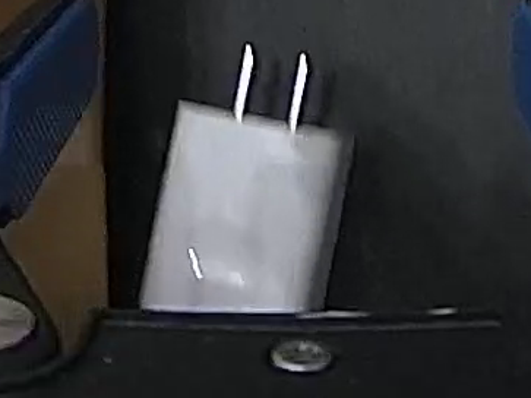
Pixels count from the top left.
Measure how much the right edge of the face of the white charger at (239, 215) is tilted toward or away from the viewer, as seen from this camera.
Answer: Toward by 22°.
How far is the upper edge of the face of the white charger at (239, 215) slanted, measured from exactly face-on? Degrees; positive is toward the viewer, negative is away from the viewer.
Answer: 0
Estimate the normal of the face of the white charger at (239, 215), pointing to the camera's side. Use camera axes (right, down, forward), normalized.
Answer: x=-0.35, y=-0.01, z=-0.94
